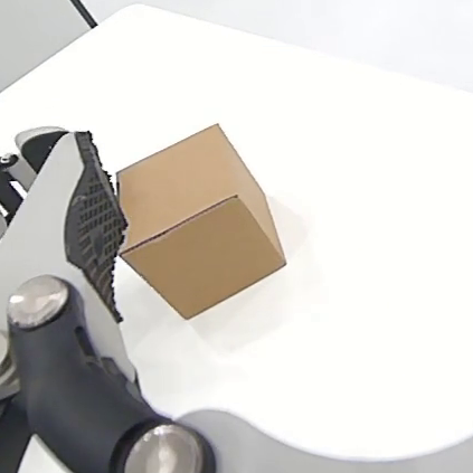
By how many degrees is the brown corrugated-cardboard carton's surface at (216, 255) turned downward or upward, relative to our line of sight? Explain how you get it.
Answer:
Normal (right, down, forward): [0.23, 0.68, -0.69]
Result: 46° down
